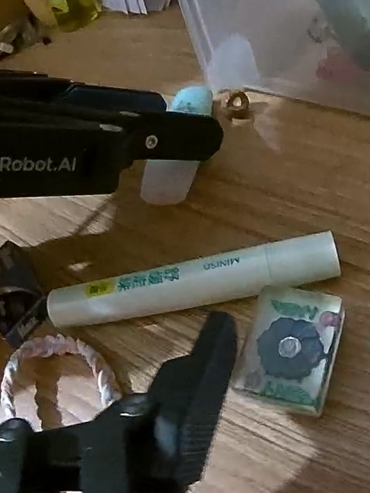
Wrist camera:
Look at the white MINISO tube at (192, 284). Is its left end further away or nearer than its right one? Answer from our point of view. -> further away
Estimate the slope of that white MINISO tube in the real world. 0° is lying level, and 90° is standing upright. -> 0°
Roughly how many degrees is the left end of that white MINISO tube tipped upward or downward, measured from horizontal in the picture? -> 12° down
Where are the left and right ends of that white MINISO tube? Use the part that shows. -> (48, 312) and (337, 252)
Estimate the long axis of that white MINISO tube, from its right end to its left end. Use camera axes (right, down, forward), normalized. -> [-0.94, 0.21, 0.27]
